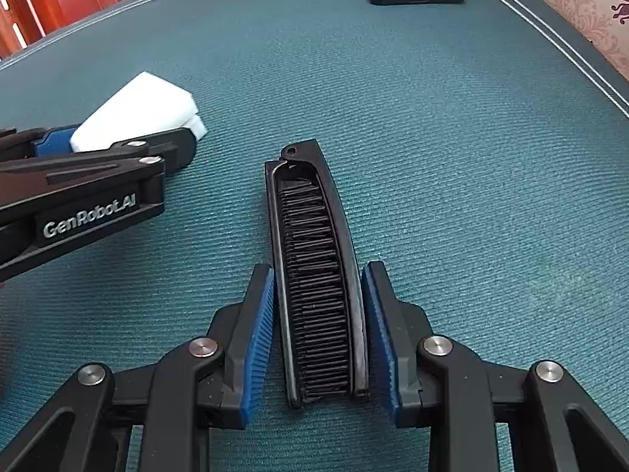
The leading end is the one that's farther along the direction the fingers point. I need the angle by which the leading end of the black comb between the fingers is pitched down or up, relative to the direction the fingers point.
34 deg up

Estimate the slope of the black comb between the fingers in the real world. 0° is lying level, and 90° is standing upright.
1 deg

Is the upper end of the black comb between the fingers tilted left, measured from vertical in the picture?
yes

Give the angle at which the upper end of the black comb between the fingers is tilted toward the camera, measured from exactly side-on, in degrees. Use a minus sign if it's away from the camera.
-31

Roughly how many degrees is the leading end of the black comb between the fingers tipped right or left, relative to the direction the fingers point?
9 deg left

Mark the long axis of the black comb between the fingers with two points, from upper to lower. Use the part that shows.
(294, 142) and (334, 403)

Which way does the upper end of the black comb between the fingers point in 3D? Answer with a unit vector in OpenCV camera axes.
(-0.14, -0.83, 0.54)

